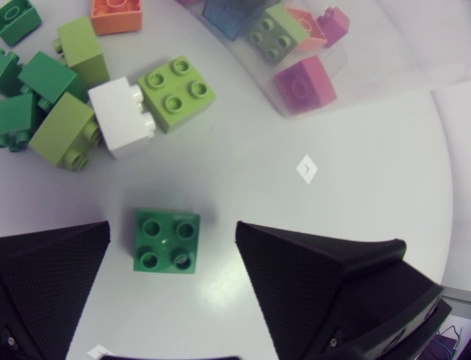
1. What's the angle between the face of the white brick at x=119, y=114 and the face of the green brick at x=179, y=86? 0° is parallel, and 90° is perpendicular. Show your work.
Normal (right, down, forward): x=0.41, y=-0.03, z=-0.91
Other normal: x=0.36, y=-0.03, z=-0.93
Result: 3 degrees
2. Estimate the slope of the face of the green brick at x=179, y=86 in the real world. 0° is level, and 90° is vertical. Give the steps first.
Normal (right, down, forward): x=0.36, y=-0.03, z=-0.93
Up: x=0.39, y=-0.04, z=-0.92
Result: 2 degrees
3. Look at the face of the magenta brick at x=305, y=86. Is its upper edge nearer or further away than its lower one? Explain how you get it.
Normal (right, down, forward): x=-0.72, y=0.66, z=-0.22
Result: nearer
